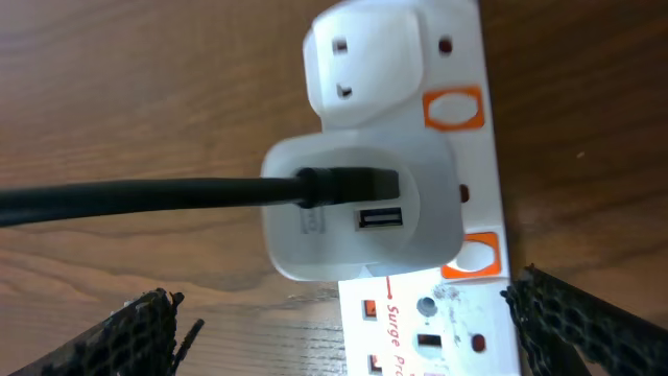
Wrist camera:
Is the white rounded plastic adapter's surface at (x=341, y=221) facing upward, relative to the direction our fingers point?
Yep
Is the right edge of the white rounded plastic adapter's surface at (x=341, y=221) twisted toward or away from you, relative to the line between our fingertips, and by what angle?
Toward by 22 degrees
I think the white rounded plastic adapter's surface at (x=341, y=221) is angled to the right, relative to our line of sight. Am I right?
Nope
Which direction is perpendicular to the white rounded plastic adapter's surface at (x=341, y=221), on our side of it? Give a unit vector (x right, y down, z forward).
[-0.38, 0.05, -0.93]
